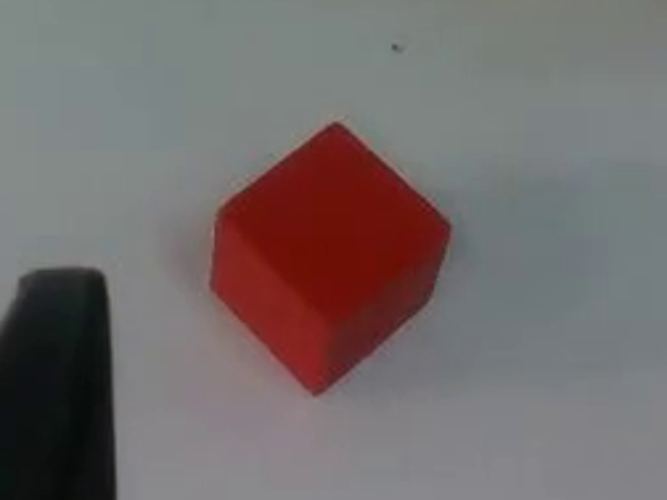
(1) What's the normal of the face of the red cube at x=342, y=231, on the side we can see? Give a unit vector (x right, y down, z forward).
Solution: x=0.11, y=-0.47, z=-0.88
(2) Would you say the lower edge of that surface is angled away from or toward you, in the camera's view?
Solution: toward me
